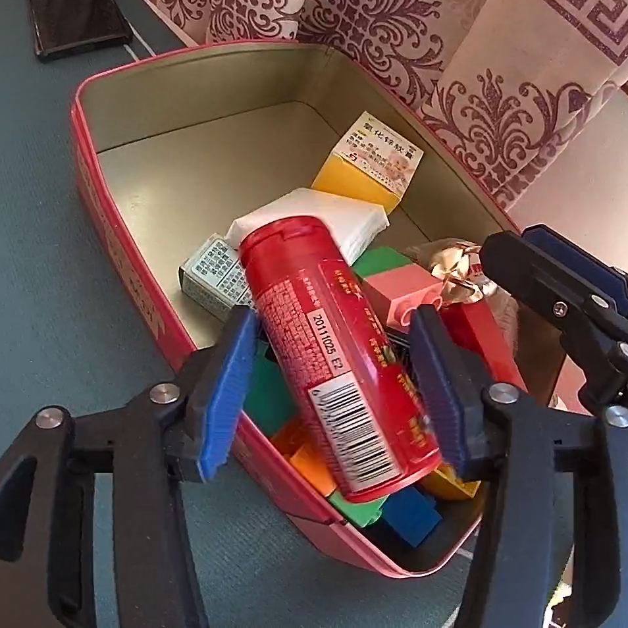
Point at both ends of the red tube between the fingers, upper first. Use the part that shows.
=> (271, 222) and (400, 488)
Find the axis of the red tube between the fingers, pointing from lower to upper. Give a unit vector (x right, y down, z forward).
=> x=-0.42, y=-0.89, z=0.16
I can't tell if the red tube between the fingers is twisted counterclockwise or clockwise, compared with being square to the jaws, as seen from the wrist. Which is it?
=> counterclockwise
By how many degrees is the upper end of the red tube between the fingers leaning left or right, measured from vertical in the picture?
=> left by 26°
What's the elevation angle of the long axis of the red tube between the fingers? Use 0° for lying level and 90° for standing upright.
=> 1°
